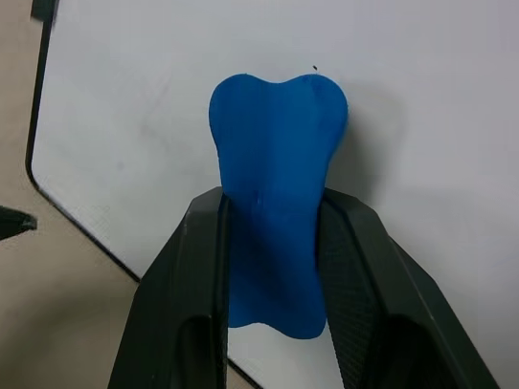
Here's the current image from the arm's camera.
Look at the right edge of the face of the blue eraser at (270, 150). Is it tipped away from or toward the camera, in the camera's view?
Toward
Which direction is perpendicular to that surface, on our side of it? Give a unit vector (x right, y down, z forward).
[-0.18, 0.10, -0.98]
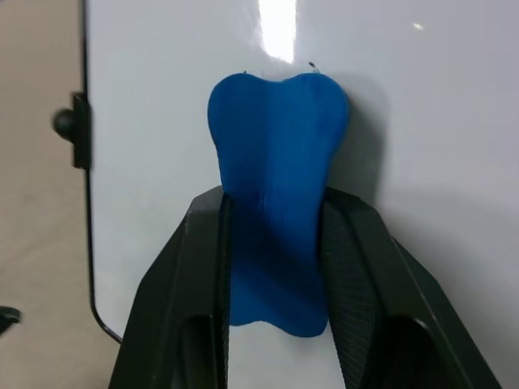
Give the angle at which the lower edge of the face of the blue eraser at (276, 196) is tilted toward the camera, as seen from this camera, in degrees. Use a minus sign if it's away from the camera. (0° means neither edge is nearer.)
-12
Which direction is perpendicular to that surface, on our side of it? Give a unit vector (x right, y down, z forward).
[-0.28, 0.20, -0.94]
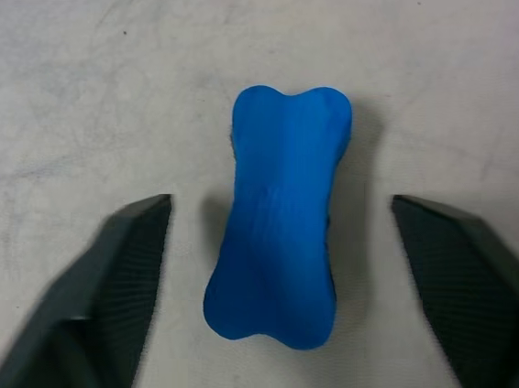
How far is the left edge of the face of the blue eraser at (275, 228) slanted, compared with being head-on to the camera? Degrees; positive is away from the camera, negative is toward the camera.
3
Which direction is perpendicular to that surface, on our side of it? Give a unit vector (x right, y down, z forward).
[-0.10, -0.20, -0.97]
